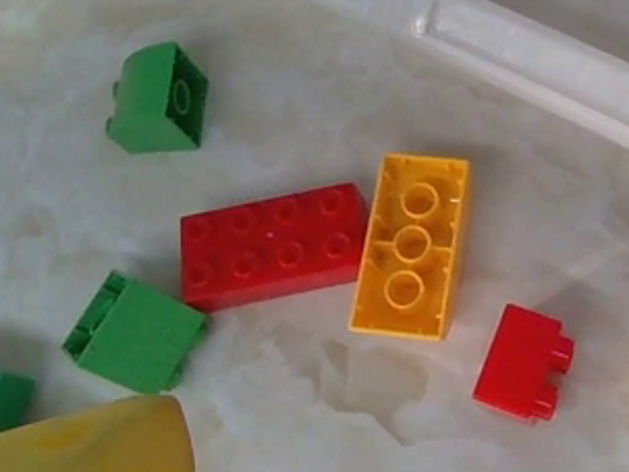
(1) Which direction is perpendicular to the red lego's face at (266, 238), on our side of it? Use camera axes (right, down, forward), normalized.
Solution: [-0.30, -0.28, -0.91]
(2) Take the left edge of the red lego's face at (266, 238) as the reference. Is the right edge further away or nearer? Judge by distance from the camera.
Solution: Nearer.
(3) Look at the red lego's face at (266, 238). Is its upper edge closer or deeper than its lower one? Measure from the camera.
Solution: Deeper.
